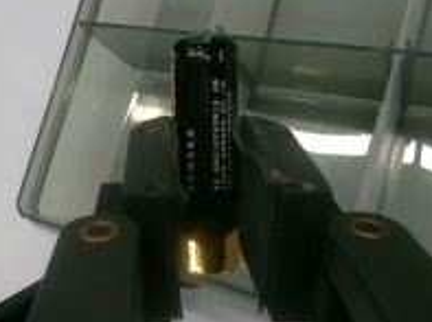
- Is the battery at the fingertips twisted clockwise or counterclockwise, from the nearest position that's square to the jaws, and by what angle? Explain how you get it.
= Ends: upper (200, 37); lower (214, 272)
Axis, lower to upper (right, down, forward): (-0.06, -1.00, -0.05)
Fingers: (-0.10, -0.29, 0.95)
Result: 4° counterclockwise
